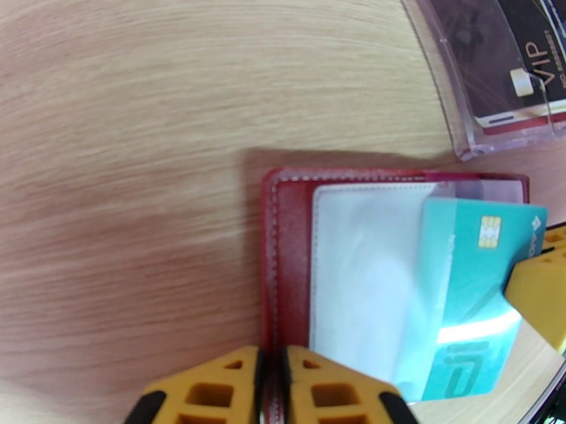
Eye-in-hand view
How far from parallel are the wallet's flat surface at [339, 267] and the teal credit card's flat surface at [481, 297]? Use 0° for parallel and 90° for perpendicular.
24°
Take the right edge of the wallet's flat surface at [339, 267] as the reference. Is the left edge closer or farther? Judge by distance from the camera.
closer
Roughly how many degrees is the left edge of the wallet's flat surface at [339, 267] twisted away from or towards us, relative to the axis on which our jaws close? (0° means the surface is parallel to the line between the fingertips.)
towards by 10°
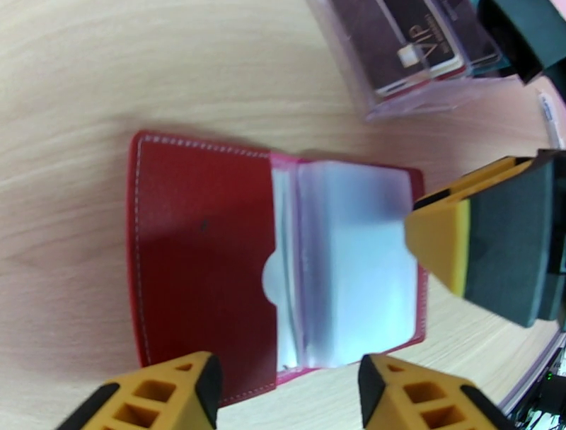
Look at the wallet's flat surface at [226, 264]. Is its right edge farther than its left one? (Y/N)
Y
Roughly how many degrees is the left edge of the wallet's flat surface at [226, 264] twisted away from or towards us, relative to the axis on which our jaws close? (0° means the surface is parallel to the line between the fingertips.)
towards by 36°
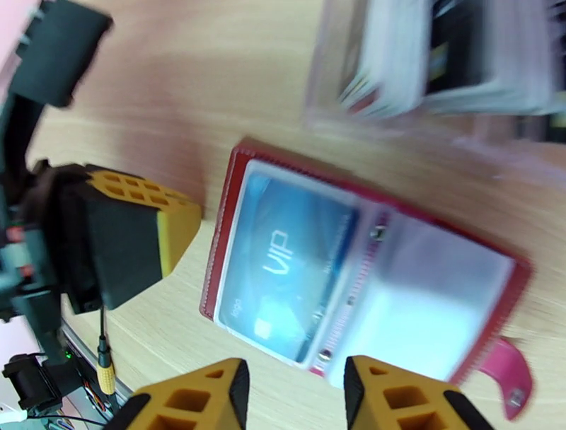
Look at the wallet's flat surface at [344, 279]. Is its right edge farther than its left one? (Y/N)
N
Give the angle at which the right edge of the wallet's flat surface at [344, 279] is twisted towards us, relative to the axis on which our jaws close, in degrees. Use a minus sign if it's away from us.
20
